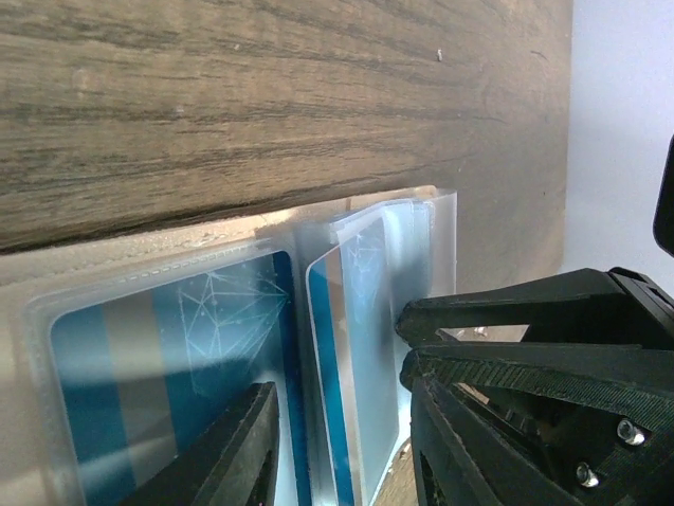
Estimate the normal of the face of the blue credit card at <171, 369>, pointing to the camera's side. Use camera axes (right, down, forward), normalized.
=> [0.79, 0.03, -0.61]
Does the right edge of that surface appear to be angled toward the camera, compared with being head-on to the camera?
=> nope
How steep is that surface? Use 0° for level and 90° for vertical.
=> 3°
